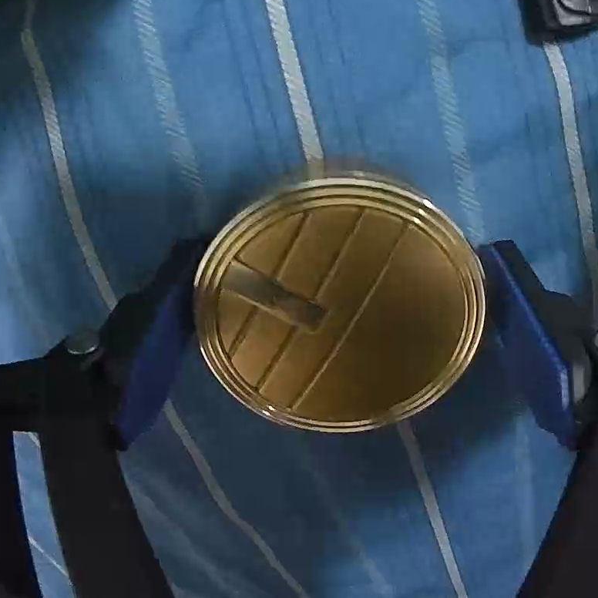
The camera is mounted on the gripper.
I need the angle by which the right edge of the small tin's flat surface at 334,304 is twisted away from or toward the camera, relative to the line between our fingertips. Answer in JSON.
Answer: {"direction": "away", "degrees": 1}
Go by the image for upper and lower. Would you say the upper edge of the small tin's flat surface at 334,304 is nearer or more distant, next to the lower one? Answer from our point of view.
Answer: Nearer
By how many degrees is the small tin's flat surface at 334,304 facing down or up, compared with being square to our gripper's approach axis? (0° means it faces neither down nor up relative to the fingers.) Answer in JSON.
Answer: {"direction": "up", "degrees": 16}
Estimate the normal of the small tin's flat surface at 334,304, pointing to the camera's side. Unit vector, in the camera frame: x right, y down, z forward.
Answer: x=-0.06, y=0.36, z=-0.93
